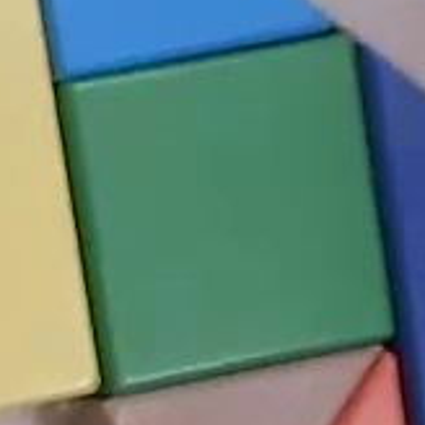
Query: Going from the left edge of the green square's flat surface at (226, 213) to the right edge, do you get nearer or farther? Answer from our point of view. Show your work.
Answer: Normal (right, down, forward): x=0.51, y=-0.11, z=-0.85
Result: Farther
